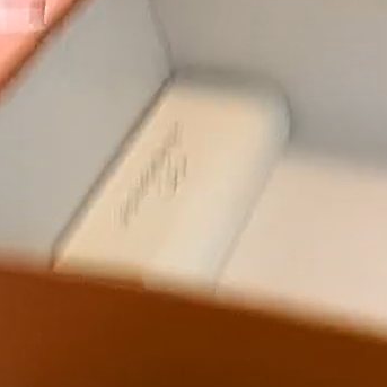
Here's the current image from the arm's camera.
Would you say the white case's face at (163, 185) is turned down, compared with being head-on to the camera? no
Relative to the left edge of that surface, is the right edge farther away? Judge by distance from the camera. no
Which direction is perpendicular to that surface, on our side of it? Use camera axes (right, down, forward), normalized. (-0.12, -0.73, -0.67)
